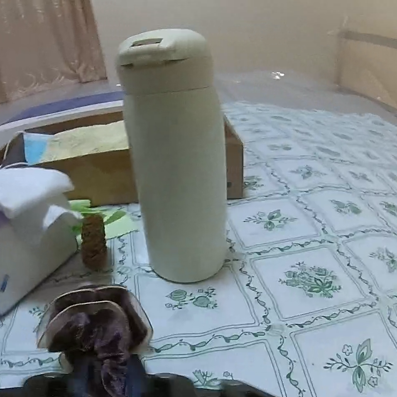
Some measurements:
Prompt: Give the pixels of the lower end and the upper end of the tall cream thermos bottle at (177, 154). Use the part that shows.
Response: (190, 283) and (154, 30)

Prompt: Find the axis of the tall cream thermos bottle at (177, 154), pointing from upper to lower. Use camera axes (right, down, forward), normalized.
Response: x=0.06, y=0.89, z=0.45

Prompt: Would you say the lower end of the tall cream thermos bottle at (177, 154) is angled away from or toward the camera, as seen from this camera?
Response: Away from the camera.

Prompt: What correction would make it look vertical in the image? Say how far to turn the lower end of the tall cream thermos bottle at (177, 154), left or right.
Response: Turn it 8 degrees left.

